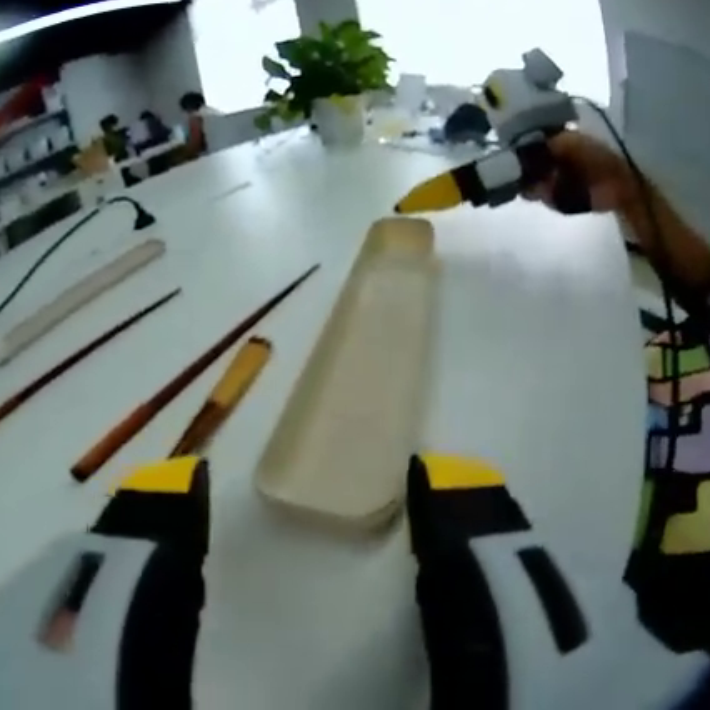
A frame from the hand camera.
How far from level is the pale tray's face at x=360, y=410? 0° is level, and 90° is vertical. 2°
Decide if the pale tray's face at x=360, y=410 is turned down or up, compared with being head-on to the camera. up
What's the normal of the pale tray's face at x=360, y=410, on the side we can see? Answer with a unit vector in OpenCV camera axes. [-0.05, -0.72, -0.69]
